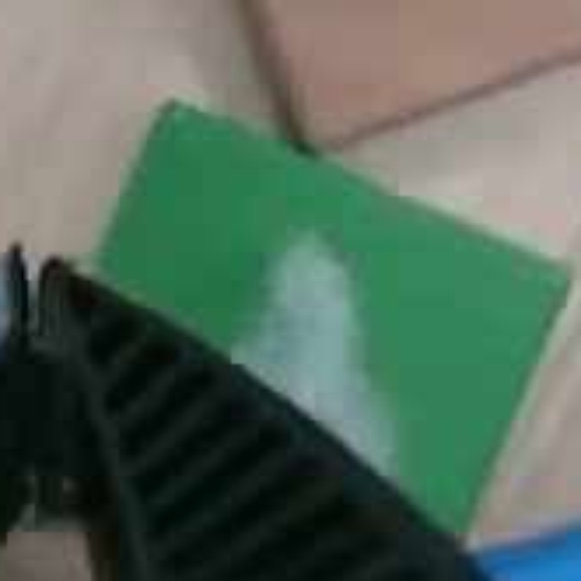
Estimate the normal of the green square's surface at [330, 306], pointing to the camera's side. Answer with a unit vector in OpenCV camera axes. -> [0.01, 0.10, -0.99]
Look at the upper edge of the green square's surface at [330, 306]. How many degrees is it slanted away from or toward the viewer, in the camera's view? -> Toward by 6 degrees.
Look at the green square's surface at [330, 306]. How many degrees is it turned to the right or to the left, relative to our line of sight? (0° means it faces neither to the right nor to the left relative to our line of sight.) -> Right by 2 degrees.
